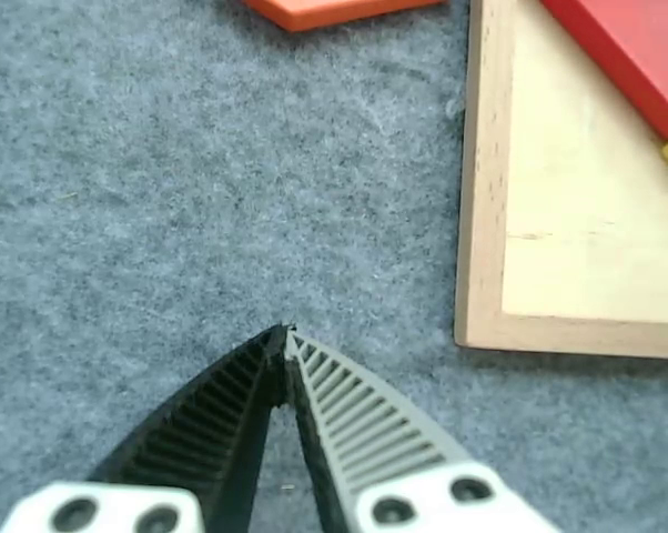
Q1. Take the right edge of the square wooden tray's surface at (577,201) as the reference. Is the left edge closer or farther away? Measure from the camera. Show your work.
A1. Normal (right, down, forward): x=0.13, y=-0.05, z=-0.99
Result: closer

